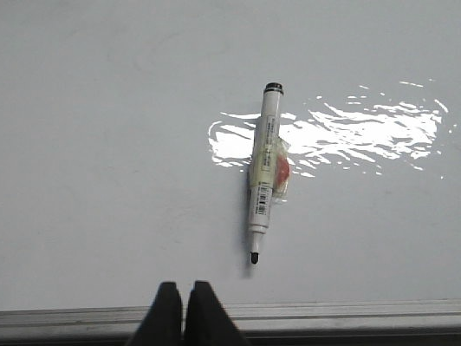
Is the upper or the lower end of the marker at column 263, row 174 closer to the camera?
lower
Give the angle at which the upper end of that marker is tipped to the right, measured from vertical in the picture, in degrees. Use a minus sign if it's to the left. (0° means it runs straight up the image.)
5
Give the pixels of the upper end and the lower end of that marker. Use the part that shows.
column 272, row 82 and column 255, row 263
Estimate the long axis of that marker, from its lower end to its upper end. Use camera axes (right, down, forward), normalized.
x=0.11, y=-0.93, z=0.36
